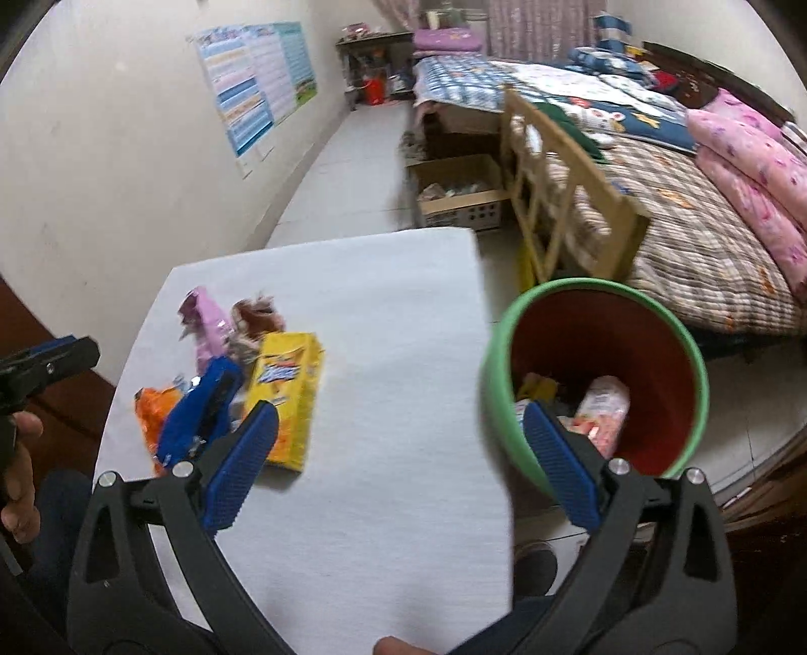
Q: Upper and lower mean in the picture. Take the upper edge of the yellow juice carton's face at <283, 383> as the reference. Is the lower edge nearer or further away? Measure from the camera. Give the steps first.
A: Normal (right, down, forward): x=-0.11, y=-0.58, z=-0.80
Result: nearer
